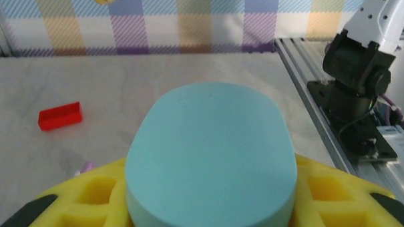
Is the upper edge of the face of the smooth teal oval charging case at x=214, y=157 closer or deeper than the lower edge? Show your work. Normal (right, down, forward): x=0.02, y=-0.77, z=-0.64
Result: deeper
